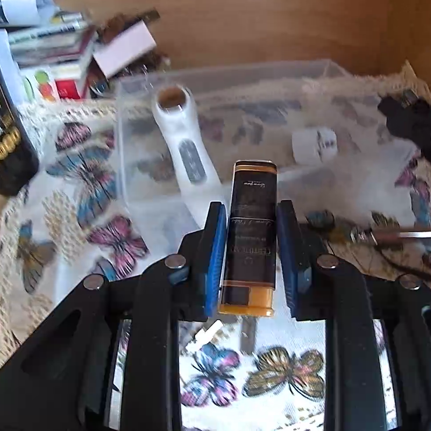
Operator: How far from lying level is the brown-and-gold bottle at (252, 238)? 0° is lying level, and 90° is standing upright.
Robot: 0°
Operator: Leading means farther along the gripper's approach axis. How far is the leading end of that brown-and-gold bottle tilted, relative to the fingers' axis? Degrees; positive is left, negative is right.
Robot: -4
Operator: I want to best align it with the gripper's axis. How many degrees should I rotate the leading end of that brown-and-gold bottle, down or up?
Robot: Turn it 25° down
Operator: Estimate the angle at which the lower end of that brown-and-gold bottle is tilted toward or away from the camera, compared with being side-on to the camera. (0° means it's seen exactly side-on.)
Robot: 32° toward the camera
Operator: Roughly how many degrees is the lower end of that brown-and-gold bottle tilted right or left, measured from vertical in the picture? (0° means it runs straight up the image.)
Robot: 4° left
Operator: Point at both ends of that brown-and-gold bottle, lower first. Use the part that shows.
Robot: (246, 315) and (257, 160)
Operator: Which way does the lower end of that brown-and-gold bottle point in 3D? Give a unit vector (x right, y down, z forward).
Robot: (-0.15, 0.82, -0.55)
